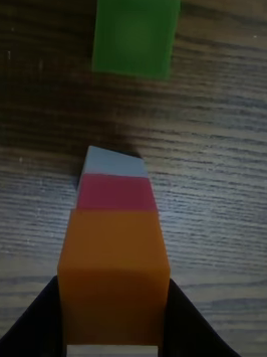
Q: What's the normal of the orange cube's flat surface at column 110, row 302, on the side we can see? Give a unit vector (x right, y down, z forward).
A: [0.07, 0.30, -0.95]
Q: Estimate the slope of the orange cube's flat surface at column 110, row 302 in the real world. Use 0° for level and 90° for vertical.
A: 6 degrees
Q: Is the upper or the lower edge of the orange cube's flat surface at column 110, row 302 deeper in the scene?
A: the lower edge
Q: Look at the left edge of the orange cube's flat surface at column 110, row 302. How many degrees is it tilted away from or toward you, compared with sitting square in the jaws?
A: toward me by 4 degrees
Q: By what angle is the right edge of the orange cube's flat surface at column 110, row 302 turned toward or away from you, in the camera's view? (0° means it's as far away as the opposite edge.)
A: 0 degrees
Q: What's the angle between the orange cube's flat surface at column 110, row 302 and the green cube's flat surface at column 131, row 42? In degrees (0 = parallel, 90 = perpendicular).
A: 9 degrees
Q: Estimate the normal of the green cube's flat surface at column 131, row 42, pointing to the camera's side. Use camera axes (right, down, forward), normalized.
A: [-0.05, 0.40, -0.92]
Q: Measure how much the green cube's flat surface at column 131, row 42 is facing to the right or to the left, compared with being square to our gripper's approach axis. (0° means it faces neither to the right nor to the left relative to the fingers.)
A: to the left by 3 degrees
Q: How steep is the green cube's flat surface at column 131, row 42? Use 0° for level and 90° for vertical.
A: 7 degrees
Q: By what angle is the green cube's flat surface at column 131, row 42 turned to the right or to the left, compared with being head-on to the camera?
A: to the left by 3 degrees
